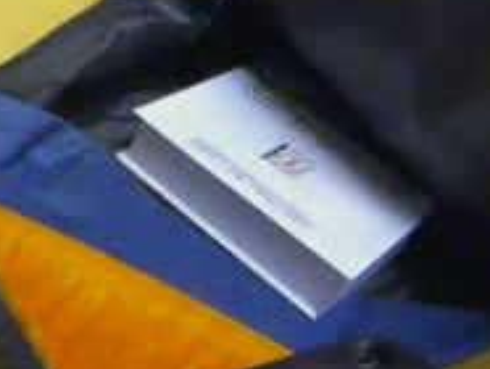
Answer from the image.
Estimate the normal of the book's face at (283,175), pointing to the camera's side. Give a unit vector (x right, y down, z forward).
[0.38, -0.68, -0.63]
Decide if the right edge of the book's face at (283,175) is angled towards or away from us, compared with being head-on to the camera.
Away.
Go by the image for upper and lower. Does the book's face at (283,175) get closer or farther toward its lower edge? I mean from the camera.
Closer.
